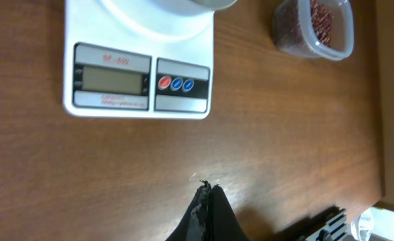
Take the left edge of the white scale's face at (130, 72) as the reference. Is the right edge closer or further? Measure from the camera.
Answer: Further
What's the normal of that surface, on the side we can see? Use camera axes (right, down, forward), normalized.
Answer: x=0.53, y=0.08, z=-0.84
